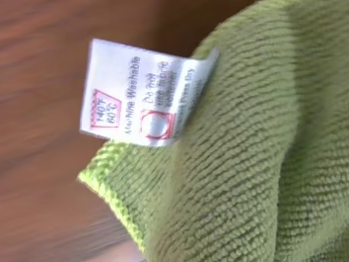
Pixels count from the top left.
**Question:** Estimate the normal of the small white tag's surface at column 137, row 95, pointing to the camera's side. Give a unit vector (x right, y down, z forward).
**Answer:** x=-0.36, y=0.08, z=-0.93

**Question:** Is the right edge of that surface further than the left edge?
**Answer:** no

